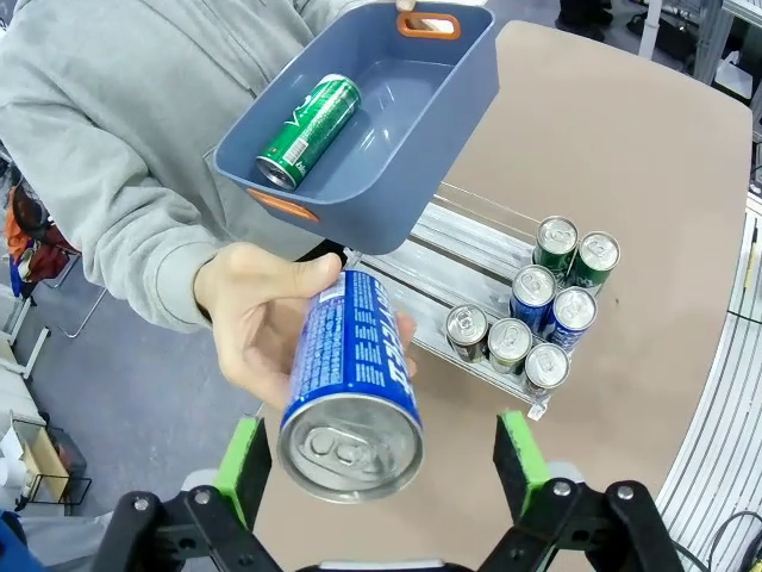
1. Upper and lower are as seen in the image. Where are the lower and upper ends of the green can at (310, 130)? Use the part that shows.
(273, 182) and (349, 80)
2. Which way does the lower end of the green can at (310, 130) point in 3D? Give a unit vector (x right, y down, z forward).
[-0.47, 0.85, -0.24]
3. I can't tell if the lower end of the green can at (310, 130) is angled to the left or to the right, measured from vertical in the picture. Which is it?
Left.
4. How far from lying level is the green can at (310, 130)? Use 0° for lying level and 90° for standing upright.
2 deg.
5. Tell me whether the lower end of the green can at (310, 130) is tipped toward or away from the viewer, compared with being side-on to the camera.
Toward.
